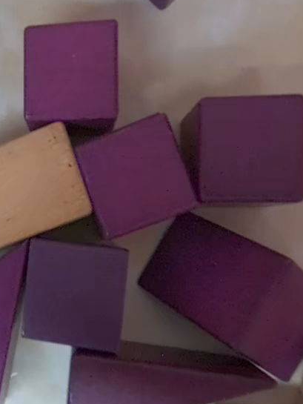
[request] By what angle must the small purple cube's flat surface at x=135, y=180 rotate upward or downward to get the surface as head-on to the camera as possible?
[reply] Turn it down by 5°.
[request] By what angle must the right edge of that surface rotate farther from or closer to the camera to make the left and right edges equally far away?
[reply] Turn it closer to the camera by 7°.
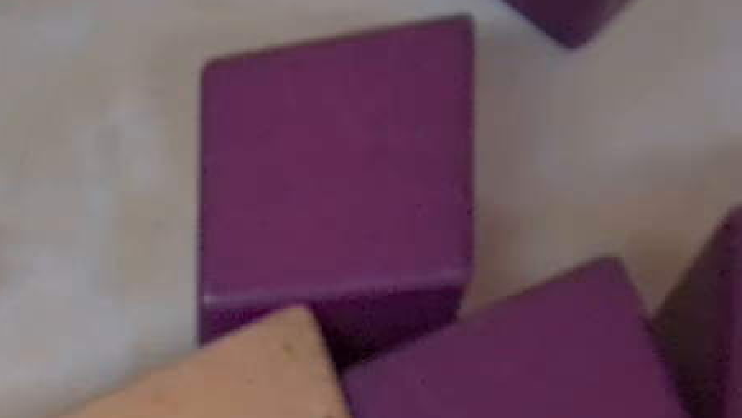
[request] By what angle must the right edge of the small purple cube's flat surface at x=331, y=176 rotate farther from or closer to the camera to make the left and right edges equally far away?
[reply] Turn it closer to the camera by 4°.
